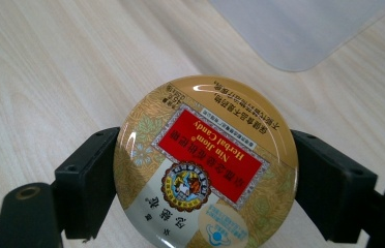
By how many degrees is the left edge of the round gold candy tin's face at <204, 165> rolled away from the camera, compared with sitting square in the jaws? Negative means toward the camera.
3
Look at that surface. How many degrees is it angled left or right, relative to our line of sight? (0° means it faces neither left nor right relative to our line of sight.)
right by 4 degrees
